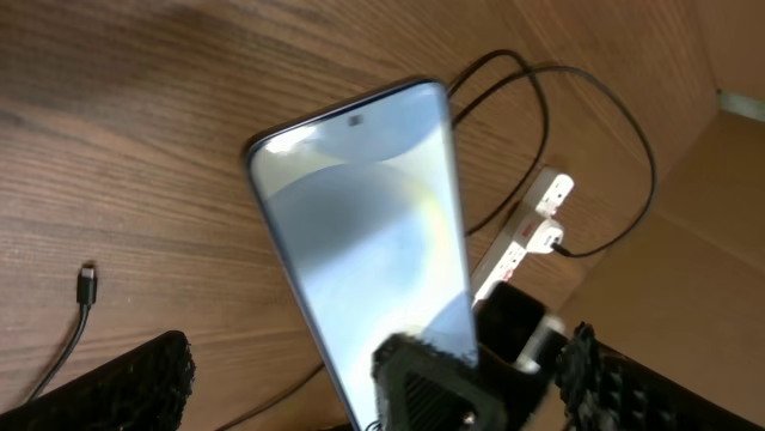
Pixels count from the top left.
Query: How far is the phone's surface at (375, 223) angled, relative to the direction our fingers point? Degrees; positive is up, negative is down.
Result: 2
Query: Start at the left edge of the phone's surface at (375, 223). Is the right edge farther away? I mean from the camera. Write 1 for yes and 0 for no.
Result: 1
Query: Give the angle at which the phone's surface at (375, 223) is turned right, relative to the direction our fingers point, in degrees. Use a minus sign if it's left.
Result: 30
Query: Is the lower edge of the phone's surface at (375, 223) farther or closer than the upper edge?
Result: Farther.
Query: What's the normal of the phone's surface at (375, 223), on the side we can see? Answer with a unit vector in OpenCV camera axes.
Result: [0.50, 0.36, -0.79]
